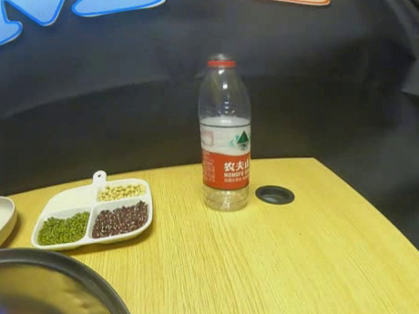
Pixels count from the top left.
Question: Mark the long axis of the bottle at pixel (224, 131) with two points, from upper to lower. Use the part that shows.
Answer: (216, 55) and (225, 210)

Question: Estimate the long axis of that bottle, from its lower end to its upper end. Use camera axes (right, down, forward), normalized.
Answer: (-0.03, -0.98, -0.18)

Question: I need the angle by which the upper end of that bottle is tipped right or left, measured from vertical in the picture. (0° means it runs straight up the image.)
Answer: 3° left

